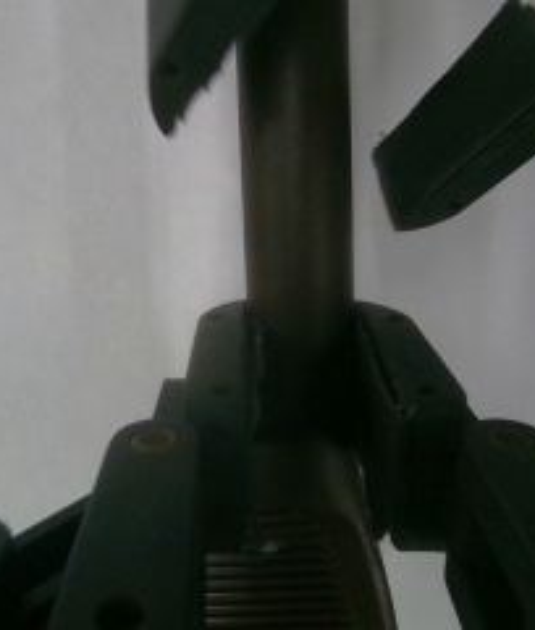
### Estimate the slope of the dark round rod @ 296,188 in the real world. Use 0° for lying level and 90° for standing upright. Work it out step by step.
Ends: lower 305,353; upper 285,3
Axis, upper to lower (right, down, forward): [0.06, 0.99, 0.15]
Up: [0.11, 0.18, -0.98]
Result: 2 deg

